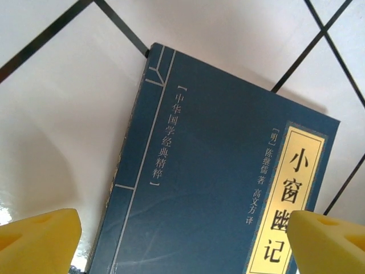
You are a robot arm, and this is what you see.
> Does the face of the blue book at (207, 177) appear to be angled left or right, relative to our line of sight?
right
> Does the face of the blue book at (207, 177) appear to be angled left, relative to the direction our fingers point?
nope
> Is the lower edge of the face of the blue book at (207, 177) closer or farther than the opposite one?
farther
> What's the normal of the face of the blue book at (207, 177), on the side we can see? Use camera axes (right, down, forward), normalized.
[0.35, 0.09, -0.93]
